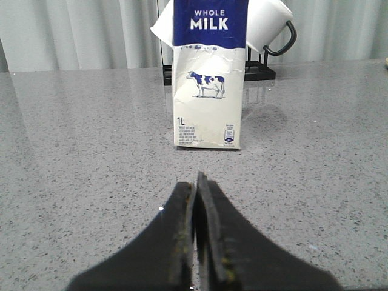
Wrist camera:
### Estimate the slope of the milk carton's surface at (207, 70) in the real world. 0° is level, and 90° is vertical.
87°

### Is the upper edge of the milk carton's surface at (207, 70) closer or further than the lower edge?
Closer

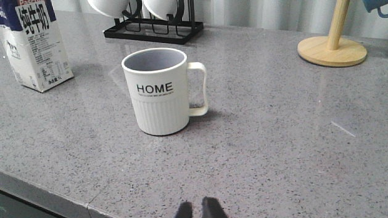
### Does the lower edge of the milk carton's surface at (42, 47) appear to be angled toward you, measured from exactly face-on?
No

